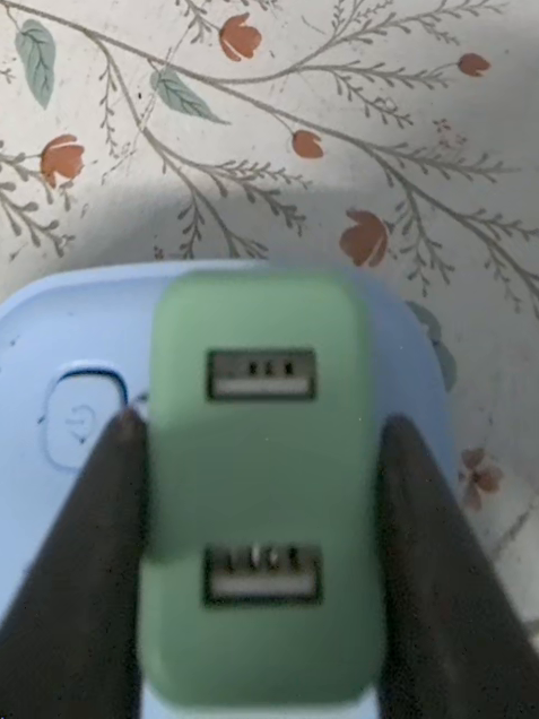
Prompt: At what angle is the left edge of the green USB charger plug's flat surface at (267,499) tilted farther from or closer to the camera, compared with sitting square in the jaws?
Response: 0 degrees.

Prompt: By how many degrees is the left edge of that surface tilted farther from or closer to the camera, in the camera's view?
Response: 1 degree closer.

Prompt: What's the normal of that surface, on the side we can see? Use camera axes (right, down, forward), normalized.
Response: [0.02, 0.00, -1.00]

